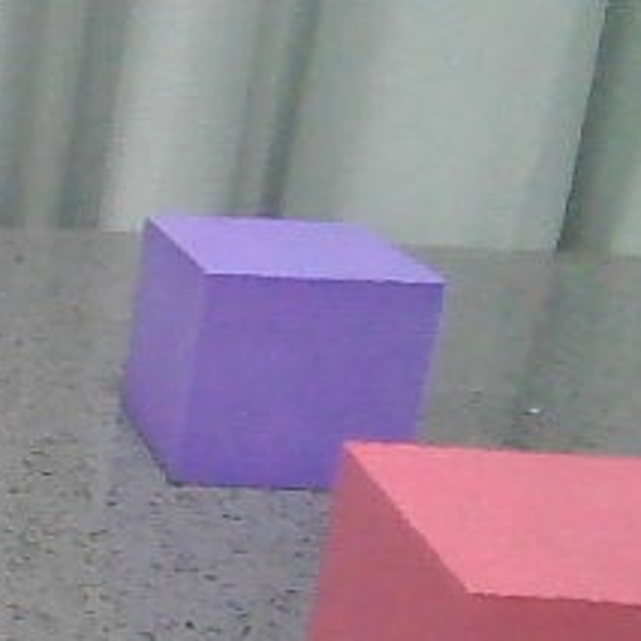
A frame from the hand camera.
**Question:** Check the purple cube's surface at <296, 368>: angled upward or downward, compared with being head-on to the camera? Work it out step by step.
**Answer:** Normal (right, down, forward): [0.29, 0.34, -0.89]
Result: downward

